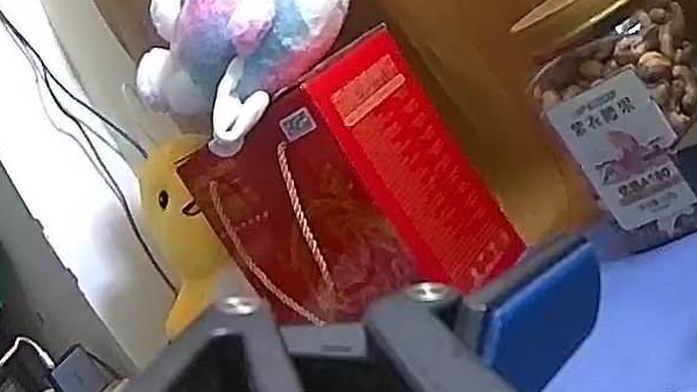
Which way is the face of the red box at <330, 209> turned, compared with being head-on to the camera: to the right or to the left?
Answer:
To the left.
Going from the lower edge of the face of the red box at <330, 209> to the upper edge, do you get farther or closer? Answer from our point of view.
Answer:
Closer.
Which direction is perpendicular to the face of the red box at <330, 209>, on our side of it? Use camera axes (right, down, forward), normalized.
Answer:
x=-0.57, y=0.50, z=-0.65
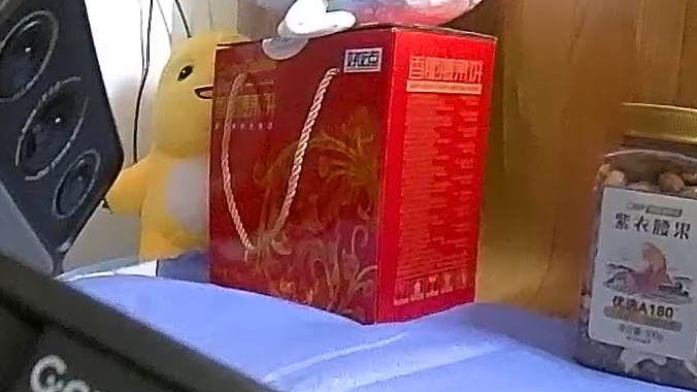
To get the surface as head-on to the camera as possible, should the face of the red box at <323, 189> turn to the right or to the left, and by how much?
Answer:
Turn it 47 degrees to the right.
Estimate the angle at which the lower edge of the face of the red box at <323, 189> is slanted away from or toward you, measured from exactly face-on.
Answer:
6 degrees away from me.
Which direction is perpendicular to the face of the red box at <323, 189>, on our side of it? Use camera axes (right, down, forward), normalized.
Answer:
x=-0.71, y=0.07, z=-0.70
